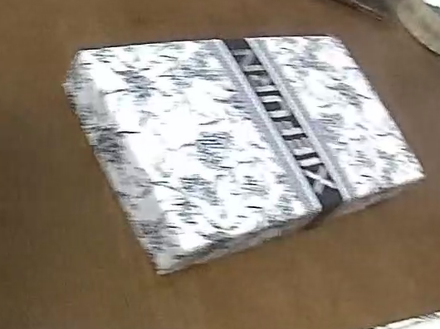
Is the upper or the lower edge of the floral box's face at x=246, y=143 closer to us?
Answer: lower
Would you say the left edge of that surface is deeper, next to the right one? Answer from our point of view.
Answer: nope
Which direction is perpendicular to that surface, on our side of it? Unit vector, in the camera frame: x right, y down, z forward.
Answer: [0.49, -0.53, -0.70]
